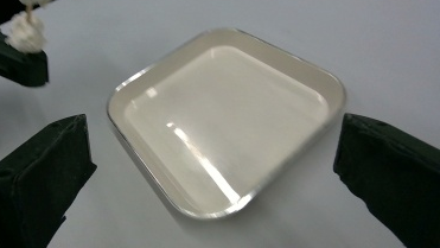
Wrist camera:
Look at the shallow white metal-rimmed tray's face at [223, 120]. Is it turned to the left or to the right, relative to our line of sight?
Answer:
to the left
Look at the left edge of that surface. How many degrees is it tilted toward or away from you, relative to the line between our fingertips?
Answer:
away from me by 13°
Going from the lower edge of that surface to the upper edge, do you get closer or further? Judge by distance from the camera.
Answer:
further
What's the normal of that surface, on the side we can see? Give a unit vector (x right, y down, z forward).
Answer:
x=-0.13, y=-0.59, z=-0.79
